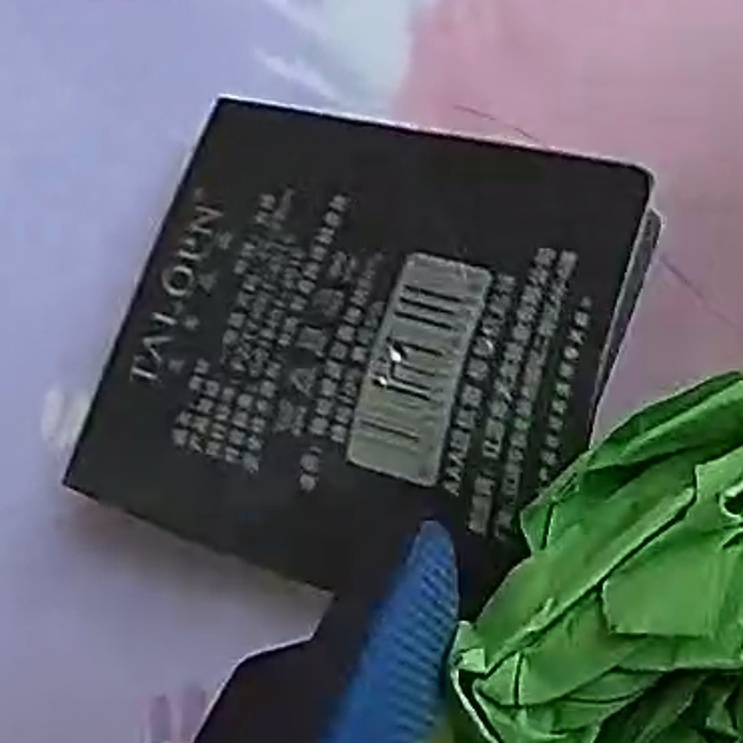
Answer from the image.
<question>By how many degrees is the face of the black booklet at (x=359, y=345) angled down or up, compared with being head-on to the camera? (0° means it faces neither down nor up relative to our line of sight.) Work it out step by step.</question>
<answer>Normal (right, down, forward): x=-0.48, y=-0.16, z=-0.86
Result: Up by 12 degrees.</answer>
